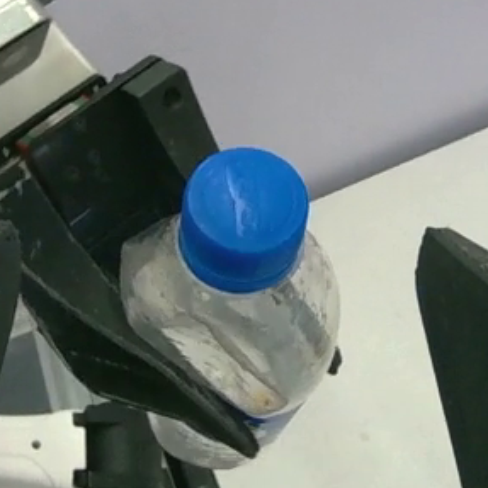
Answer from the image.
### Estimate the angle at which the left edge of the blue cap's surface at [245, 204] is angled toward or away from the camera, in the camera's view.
Toward by 4°.

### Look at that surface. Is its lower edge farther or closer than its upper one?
Closer.

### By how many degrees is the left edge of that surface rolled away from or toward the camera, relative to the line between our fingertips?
Toward by 2°.

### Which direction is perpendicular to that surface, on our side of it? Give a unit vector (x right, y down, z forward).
x=0.06, y=-0.34, z=-0.94

